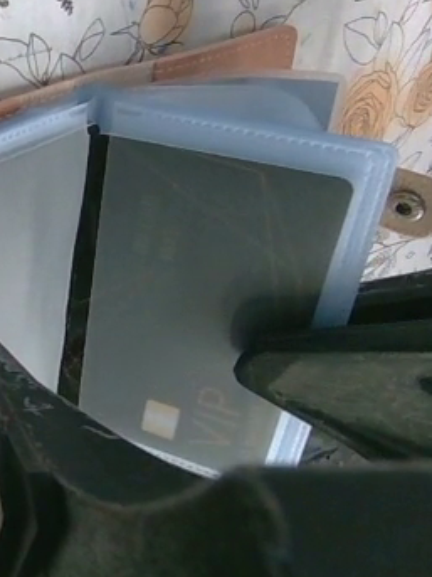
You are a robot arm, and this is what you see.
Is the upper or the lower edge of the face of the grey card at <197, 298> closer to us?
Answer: upper
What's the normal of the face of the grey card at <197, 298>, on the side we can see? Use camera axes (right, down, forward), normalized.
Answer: (-0.14, 0.47, -0.87)
